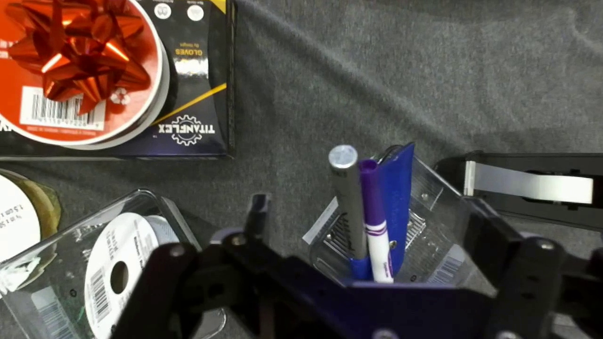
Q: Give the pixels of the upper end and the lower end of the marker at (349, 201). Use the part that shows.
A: (340, 145) and (359, 259)
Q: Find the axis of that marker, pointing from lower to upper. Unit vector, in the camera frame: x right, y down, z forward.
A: x=-0.20, y=-0.58, z=-0.79
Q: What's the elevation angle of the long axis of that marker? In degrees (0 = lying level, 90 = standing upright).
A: 51 degrees
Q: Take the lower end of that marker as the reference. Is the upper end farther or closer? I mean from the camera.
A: closer
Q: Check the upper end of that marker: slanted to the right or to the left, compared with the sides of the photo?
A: left
